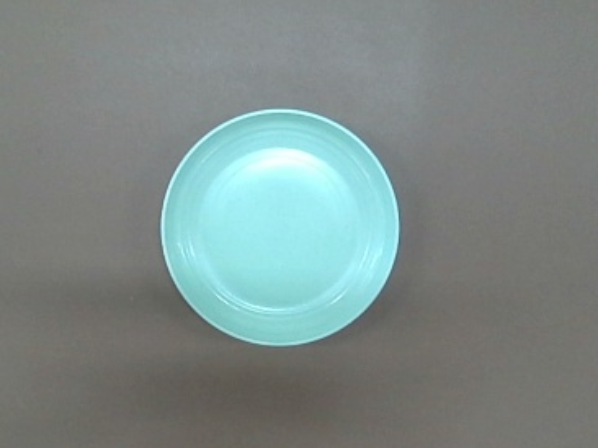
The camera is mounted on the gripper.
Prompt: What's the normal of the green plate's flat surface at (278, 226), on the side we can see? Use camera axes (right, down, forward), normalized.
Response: x=0.08, y=0.09, z=-0.99

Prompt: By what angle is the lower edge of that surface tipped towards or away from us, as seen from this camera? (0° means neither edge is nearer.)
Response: 6 degrees away.

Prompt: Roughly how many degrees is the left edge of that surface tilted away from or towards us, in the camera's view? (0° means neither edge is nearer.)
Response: 3 degrees towards.

